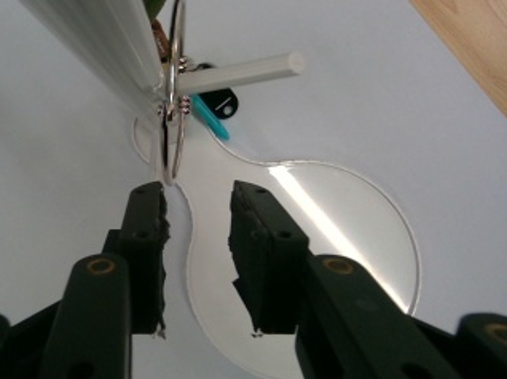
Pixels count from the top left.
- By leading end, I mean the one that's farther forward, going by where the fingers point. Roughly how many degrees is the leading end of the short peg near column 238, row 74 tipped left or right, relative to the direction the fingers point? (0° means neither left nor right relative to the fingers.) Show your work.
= Ends: left column 176, row 86; right column 305, row 62
Axis, right to left (right, down, forward): x=-0.92, y=-0.03, z=0.38
Fingers: x=-0.23, y=-0.30, z=0.92
Result: 54 degrees left.
